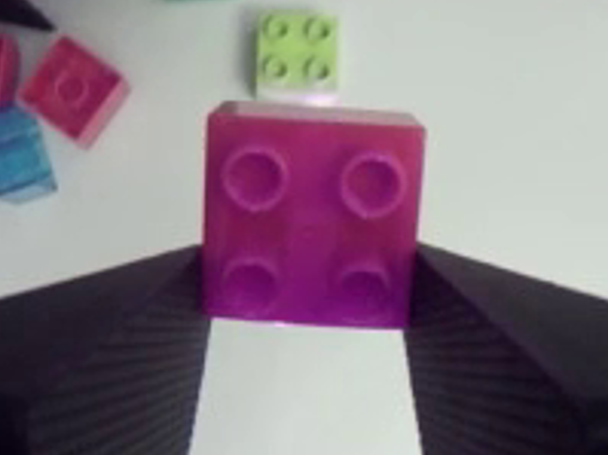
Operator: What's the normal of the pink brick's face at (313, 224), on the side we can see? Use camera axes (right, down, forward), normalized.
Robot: x=-0.03, y=0.27, z=-0.96
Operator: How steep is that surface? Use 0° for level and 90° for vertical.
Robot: 19°
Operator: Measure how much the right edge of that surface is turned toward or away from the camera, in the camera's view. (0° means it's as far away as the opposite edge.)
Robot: 1° toward the camera
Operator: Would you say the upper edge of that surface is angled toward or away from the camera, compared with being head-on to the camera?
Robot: Toward the camera
